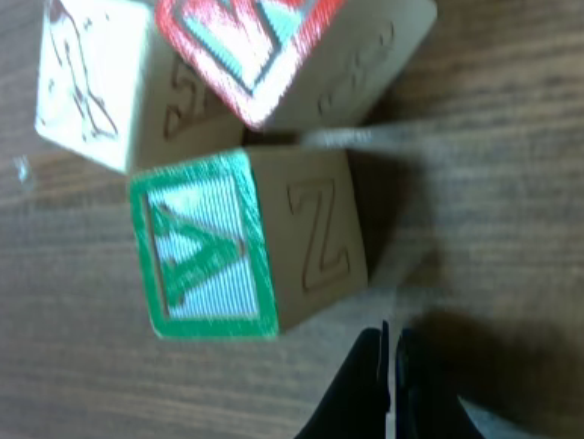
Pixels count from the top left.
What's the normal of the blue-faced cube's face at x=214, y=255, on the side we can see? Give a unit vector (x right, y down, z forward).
[-0.59, 0.19, -0.79]
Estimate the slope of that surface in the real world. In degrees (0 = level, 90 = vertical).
2 degrees
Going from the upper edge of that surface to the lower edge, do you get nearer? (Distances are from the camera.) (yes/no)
no
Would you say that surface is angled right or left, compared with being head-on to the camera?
left
